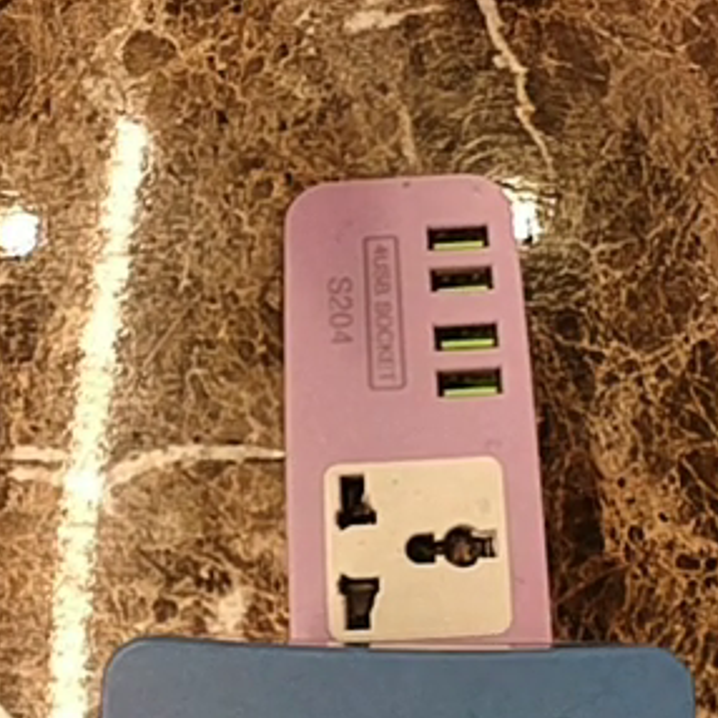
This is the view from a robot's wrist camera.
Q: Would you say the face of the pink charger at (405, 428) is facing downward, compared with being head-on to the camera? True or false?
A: False.
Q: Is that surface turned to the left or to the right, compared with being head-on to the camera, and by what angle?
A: To the left by 3 deg.
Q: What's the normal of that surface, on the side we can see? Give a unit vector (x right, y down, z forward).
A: x=-0.10, y=-0.30, z=-0.95
